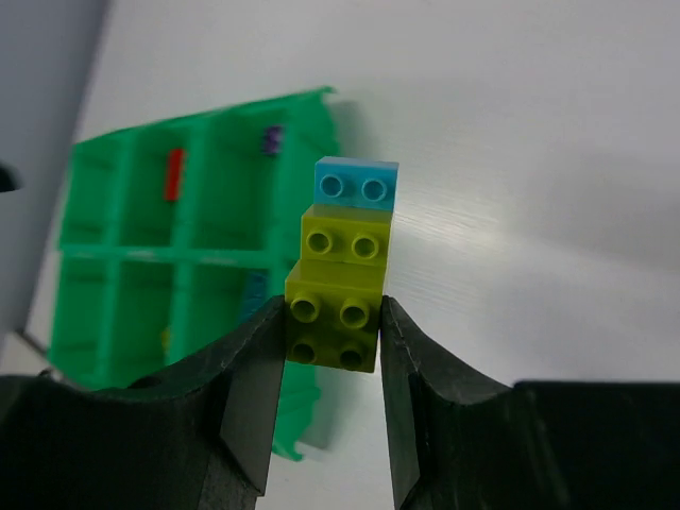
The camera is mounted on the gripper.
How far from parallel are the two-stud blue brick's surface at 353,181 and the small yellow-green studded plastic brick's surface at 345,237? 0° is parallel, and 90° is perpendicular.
3°
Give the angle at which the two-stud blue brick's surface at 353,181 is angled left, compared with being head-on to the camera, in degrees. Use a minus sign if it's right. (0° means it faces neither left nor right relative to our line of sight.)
5
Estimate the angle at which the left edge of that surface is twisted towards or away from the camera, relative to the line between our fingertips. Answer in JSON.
{"direction": "away", "degrees": 5}
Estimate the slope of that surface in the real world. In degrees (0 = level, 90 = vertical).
30°
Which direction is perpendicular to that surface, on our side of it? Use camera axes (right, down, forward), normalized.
[-0.12, 0.20, -0.97]
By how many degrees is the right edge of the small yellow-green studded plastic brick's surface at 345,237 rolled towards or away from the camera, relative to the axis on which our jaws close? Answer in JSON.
{"direction": "towards", "degrees": 8}
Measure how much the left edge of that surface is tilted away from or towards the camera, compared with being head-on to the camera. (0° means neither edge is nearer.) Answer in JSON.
{"direction": "away", "degrees": 9}
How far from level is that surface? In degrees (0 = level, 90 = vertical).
28°
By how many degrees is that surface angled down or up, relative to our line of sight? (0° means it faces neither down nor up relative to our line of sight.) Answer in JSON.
{"direction": "down", "degrees": 10}
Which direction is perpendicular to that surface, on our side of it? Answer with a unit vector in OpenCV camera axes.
[-0.17, 0.22, -0.96]
